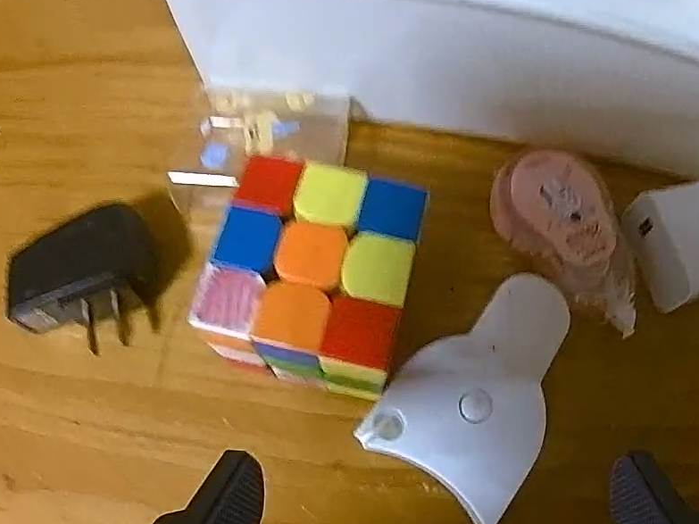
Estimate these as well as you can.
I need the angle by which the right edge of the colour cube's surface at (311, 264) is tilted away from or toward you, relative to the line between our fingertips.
8 degrees away
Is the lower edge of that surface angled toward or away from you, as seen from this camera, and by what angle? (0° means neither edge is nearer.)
21 degrees toward
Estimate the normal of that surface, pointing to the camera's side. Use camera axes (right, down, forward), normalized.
(0.01, -0.37, -0.93)
